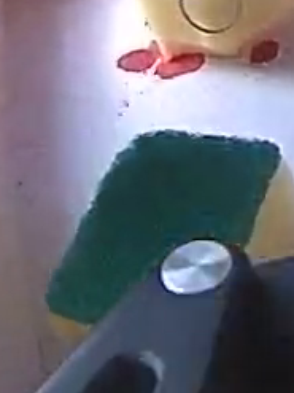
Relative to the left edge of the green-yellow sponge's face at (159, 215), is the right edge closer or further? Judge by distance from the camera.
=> closer
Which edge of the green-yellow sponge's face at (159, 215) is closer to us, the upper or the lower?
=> lower
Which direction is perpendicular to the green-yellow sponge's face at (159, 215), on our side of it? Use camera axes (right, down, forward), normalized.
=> (-0.33, -0.69, -0.65)
